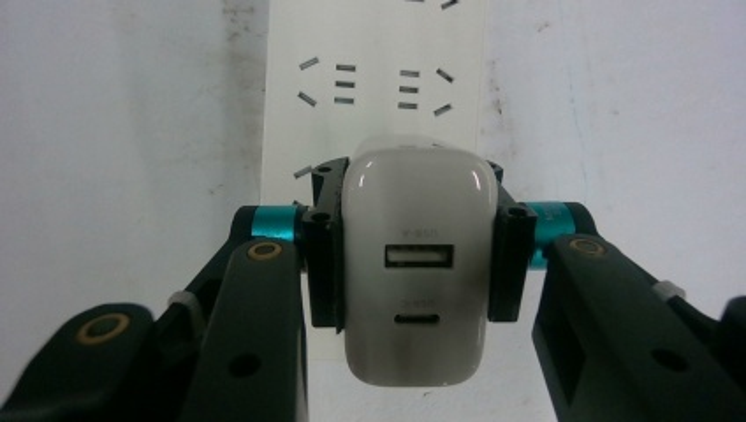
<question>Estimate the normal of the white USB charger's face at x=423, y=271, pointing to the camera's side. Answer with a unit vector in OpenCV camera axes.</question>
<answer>[0.01, 0.22, -0.98]</answer>
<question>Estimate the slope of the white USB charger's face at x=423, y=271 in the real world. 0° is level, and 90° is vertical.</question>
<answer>10 deg</answer>
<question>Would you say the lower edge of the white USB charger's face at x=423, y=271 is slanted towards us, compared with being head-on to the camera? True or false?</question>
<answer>false</answer>
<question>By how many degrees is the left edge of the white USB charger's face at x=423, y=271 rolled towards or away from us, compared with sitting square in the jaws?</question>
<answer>0 deg</answer>
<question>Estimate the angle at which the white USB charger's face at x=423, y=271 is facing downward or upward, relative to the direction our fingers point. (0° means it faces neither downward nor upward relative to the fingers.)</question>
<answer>5 deg up</answer>
